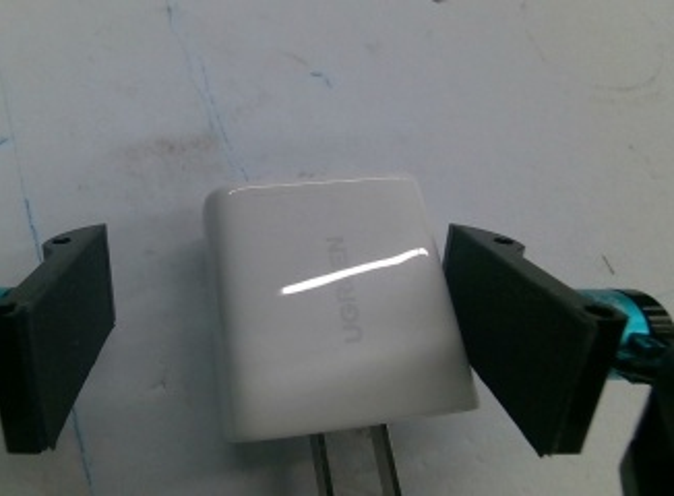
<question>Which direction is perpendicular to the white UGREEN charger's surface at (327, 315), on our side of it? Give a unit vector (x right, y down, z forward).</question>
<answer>[0.28, -0.35, -0.89]</answer>
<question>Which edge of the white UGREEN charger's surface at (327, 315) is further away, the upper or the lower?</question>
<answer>The upper edge</answer>
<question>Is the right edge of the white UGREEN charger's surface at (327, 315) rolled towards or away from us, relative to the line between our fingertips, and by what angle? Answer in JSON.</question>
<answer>{"direction": "away", "degrees": 4}</answer>
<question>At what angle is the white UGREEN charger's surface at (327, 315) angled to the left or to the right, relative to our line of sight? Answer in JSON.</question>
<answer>{"direction": "right", "degrees": 16}</answer>
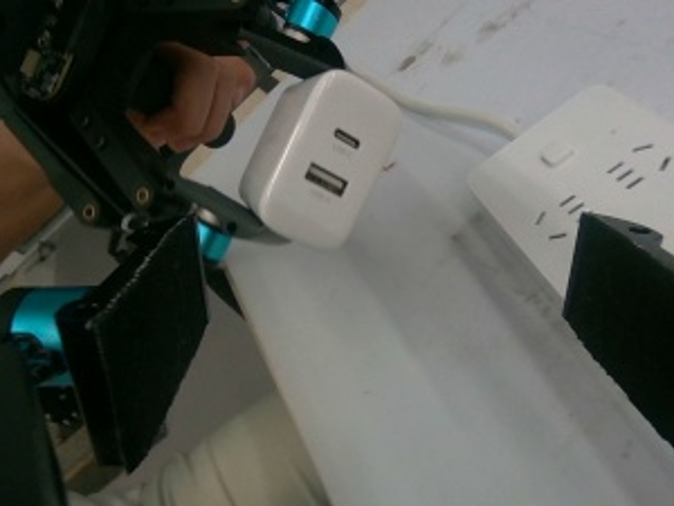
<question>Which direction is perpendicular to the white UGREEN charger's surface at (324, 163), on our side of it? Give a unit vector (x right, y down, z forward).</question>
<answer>[0.31, 0.15, -0.94]</answer>
